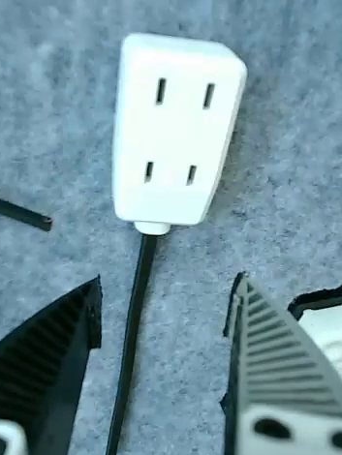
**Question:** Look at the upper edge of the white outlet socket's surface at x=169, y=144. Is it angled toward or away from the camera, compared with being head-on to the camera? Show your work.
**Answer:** Normal (right, down, forward): (0.09, 0.56, -0.82)
Result: Toward.

